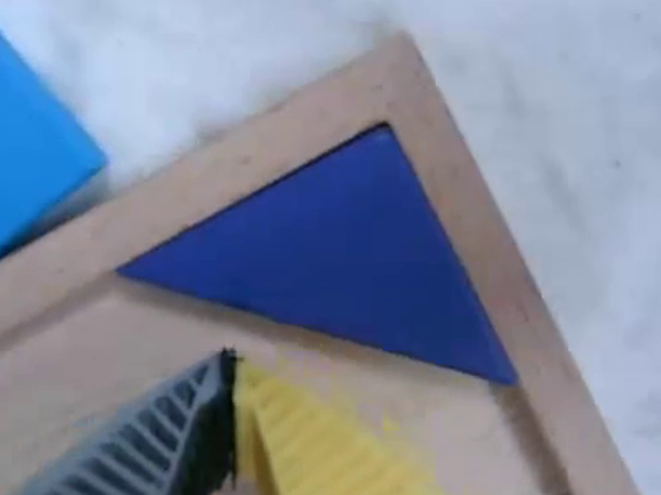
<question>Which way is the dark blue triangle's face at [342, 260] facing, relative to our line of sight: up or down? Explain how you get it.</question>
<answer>Normal (right, down, forward): [0.09, 0.20, -0.98]
Result: Down</answer>
